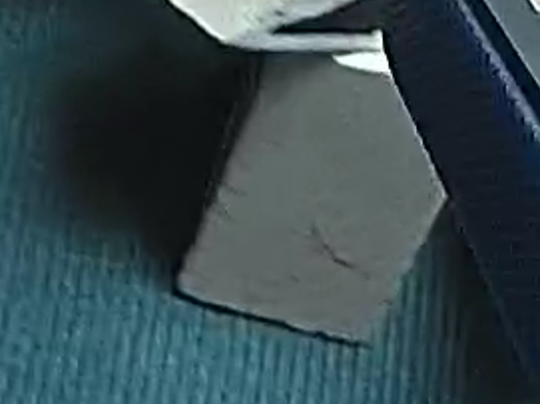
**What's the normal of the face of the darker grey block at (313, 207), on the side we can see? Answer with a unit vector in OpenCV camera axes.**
x=0.02, y=0.47, z=-0.88

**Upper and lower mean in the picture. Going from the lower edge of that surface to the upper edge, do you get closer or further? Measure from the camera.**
Closer.

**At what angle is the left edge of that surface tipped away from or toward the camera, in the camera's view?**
Toward the camera by 3 degrees.

